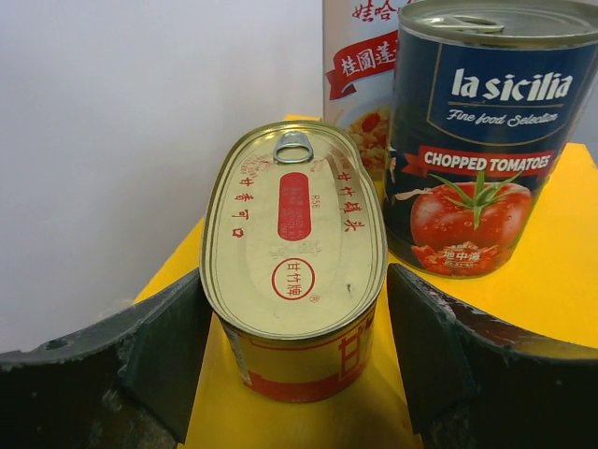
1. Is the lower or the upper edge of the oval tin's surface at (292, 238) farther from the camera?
upper
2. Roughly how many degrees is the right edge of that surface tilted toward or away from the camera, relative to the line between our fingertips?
toward by 3°
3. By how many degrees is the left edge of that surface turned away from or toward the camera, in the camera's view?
away by 6°
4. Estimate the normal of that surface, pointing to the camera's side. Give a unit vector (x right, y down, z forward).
x=-0.07, y=-0.68, z=-0.73
